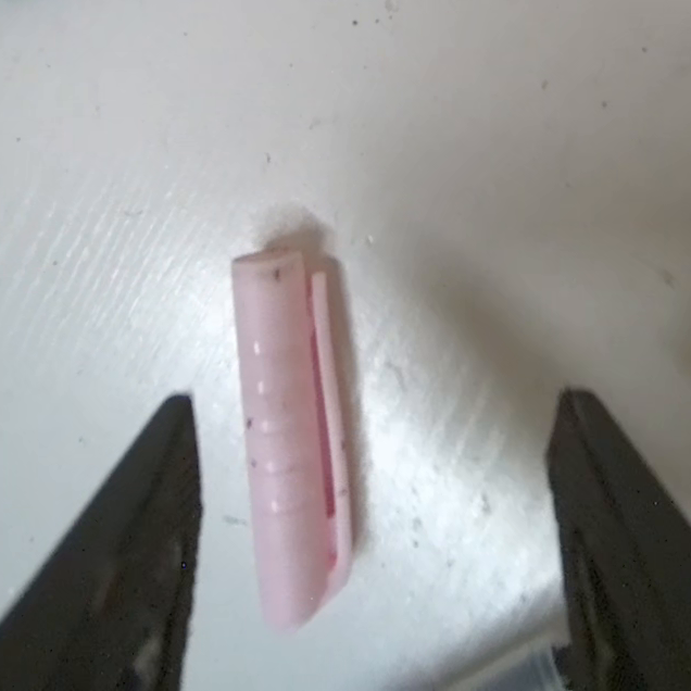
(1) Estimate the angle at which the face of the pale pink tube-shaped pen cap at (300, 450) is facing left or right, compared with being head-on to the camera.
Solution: Left by 5 degrees.
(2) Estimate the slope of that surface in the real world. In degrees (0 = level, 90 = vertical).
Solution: 19 degrees.
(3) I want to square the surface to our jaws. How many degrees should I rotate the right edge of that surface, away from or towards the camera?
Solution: 0 degrees.
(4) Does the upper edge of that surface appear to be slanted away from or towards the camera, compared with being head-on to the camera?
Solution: Towards.
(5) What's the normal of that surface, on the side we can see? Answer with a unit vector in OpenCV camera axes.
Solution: [-0.03, 0.29, -0.96]
